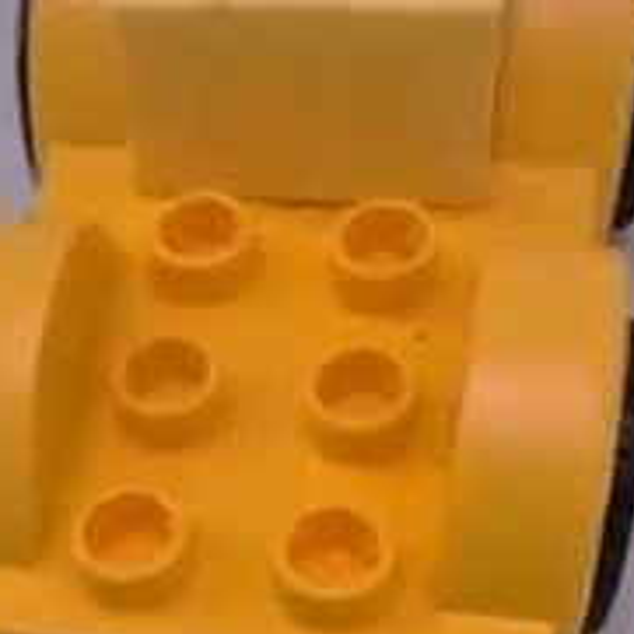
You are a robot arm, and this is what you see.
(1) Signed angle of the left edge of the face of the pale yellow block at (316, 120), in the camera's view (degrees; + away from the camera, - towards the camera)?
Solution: 8
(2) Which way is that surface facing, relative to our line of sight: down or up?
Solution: Down.
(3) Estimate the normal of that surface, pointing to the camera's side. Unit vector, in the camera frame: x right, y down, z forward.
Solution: (-0.11, 0.66, -0.75)
